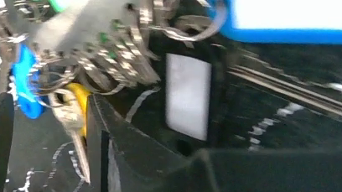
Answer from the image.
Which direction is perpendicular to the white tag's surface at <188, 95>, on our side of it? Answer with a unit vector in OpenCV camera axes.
(-0.52, 0.37, -0.77)

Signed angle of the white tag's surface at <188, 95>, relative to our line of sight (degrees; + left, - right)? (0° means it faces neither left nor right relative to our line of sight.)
32

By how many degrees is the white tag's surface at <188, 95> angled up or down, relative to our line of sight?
down by 25°

